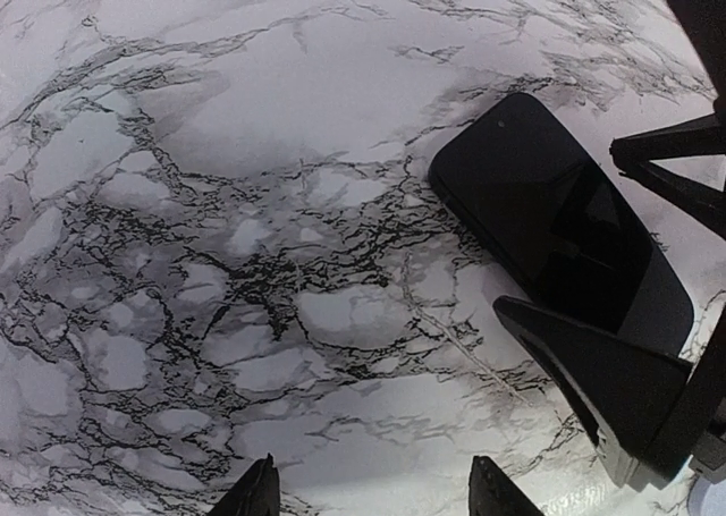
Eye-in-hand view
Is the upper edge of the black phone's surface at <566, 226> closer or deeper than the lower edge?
deeper

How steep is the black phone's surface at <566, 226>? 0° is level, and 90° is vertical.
2 deg

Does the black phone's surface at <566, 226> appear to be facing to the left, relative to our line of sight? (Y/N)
N

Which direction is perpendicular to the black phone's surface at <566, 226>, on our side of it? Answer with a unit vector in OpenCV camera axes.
(0.09, -0.19, -0.98)

